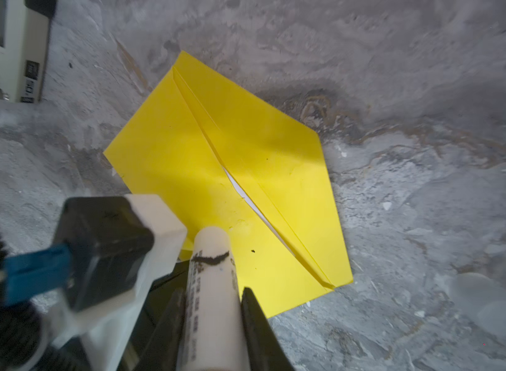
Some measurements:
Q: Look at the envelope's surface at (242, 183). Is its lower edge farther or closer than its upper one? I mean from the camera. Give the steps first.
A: Normal (right, down, forward): (-0.12, 0.24, -0.96)
Result: Farther
